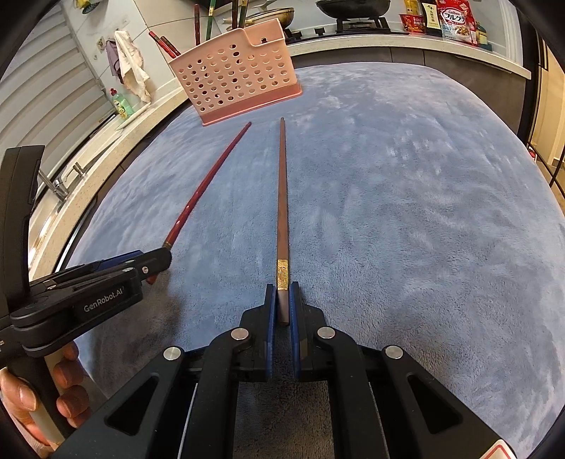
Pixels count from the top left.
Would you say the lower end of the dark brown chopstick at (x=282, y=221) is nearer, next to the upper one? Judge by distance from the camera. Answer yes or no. Yes
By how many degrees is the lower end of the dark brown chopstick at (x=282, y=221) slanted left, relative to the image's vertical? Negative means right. 0
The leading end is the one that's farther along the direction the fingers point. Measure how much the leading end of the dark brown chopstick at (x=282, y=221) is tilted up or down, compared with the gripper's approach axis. Up by 40 deg
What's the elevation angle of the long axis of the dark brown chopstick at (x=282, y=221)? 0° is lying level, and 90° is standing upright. 0 deg
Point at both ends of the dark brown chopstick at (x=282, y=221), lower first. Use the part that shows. (x=283, y=325) and (x=282, y=118)
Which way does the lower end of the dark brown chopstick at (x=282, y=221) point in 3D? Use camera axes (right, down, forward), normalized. x=0.00, y=0.79, z=-0.61
